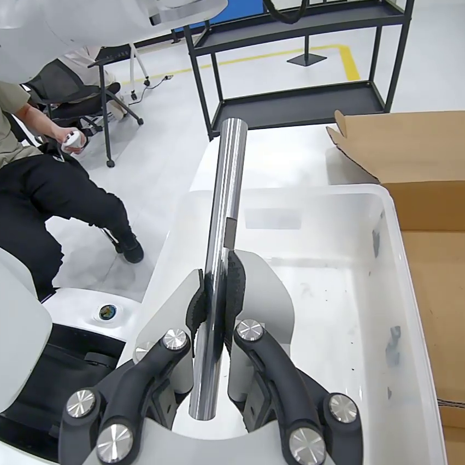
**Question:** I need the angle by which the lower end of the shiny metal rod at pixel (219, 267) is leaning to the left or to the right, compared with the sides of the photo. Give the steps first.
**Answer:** Ends: lower (202, 420); upper (234, 118)
Result: 6 degrees left

